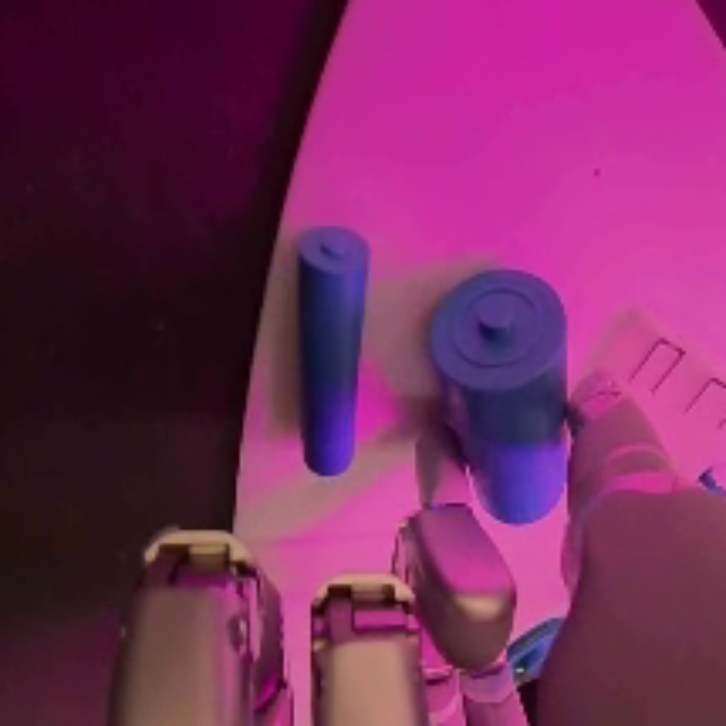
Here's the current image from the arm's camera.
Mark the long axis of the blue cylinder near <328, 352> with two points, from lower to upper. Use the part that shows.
<329, 474> and <334, 228>
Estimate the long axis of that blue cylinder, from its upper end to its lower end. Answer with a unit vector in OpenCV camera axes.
x=-0.06, y=0.80, z=0.59
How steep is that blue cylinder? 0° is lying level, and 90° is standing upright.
2°.
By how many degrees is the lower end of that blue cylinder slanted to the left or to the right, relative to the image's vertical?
1° left.
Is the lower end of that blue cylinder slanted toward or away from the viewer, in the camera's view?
Away.
